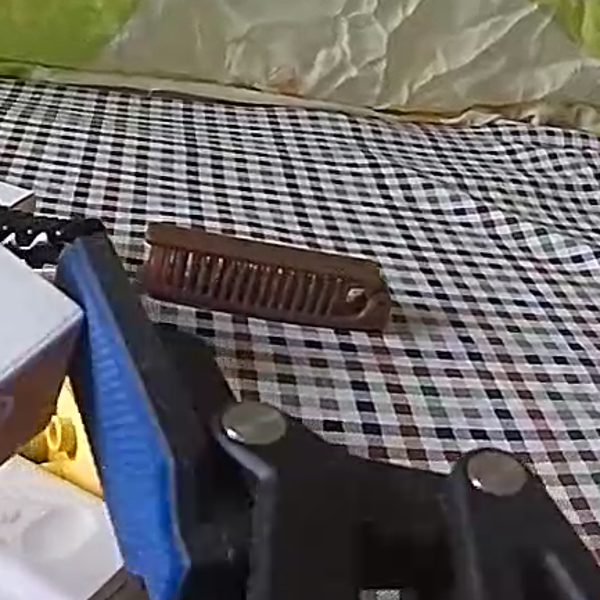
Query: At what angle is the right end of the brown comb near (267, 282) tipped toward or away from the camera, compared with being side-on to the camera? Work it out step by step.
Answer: Ends: right (394, 303); left (140, 257)
Axis, left to right (right, down, forward): (0.97, 0.19, 0.16)
Result: 7° away from the camera
